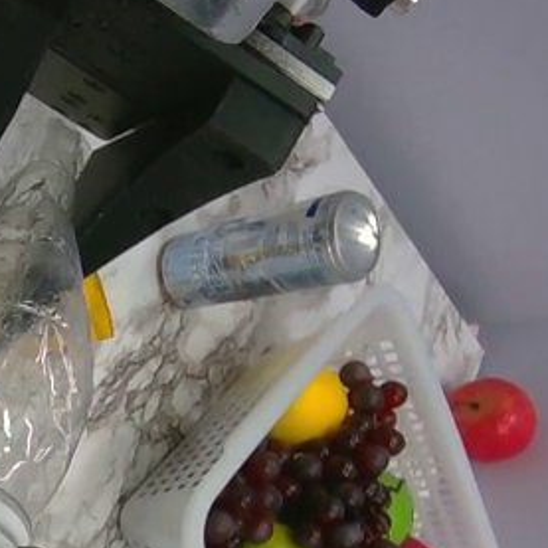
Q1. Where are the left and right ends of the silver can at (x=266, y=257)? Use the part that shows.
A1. (x=161, y=280) and (x=381, y=233)

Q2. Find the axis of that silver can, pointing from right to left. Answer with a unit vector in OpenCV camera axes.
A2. x=-0.81, y=0.13, z=0.57

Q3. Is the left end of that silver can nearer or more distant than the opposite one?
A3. More distant.

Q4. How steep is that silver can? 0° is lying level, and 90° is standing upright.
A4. 88°.

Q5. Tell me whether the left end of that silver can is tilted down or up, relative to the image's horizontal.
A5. Down.

